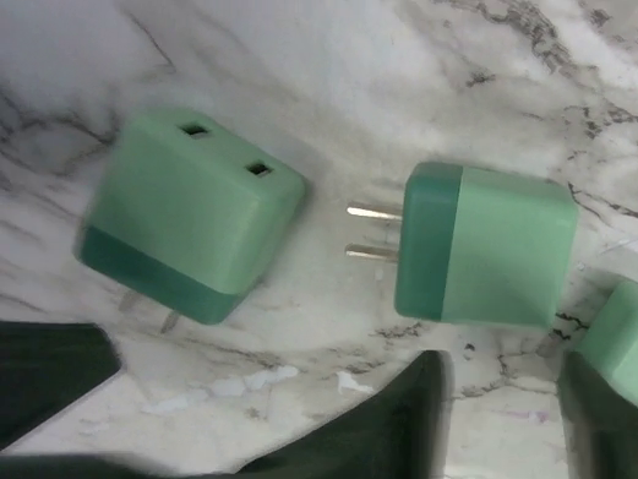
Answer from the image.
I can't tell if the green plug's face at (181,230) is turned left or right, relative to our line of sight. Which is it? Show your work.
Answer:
Normal (right, down, forward): [-0.28, 0.29, -0.91]
Result: Left.
